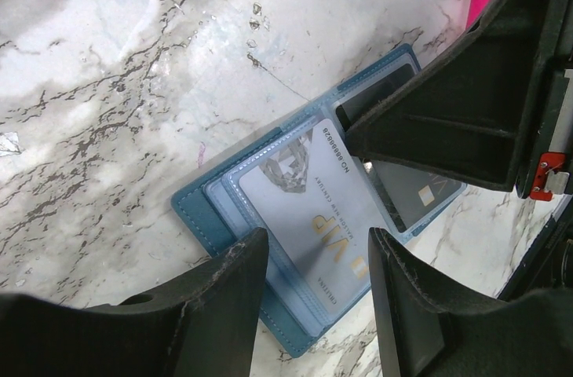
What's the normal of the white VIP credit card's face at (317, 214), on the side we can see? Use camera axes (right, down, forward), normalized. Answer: (0.38, 0.08, -0.92)
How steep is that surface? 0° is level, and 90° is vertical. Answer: 0°
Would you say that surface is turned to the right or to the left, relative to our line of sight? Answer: Right
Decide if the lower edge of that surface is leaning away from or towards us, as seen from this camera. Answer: Away
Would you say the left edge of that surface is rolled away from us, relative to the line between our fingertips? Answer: No
